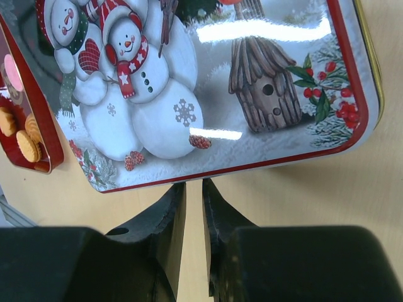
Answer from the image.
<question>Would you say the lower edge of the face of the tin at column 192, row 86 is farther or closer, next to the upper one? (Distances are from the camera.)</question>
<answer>farther</answer>
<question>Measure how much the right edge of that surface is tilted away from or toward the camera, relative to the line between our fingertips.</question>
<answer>toward by 31 deg</answer>
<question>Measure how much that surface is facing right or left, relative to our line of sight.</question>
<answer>left by 33 deg</answer>
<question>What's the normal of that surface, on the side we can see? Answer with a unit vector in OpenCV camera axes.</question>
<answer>[-0.51, 0.38, -0.77]</answer>
